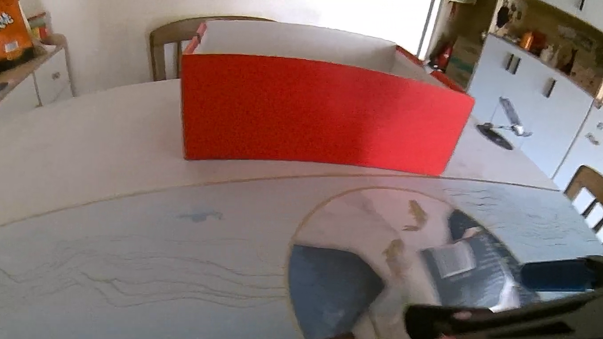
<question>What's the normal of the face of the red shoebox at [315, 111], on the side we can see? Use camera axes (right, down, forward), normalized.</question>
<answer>(0.14, 0.61, -0.78)</answer>
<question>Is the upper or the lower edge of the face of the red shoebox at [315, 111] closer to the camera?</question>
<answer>Upper.</answer>
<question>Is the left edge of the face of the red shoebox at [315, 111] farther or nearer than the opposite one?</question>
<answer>Nearer.</answer>
